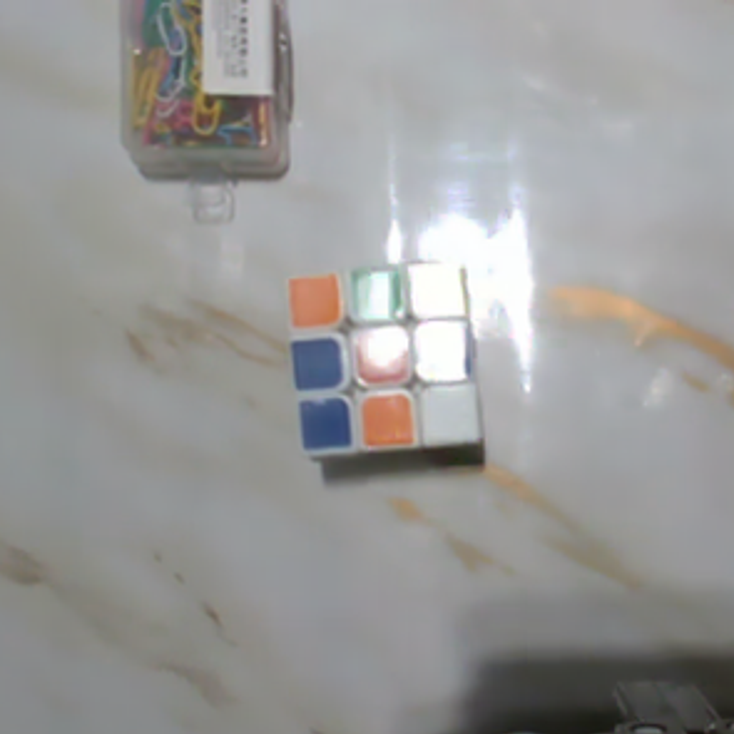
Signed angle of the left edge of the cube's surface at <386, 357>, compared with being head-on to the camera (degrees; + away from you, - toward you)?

3

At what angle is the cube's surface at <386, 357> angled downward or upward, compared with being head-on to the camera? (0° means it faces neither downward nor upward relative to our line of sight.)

6 degrees up

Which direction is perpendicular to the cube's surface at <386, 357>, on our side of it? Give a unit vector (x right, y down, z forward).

x=-0.07, y=-0.09, z=-0.99

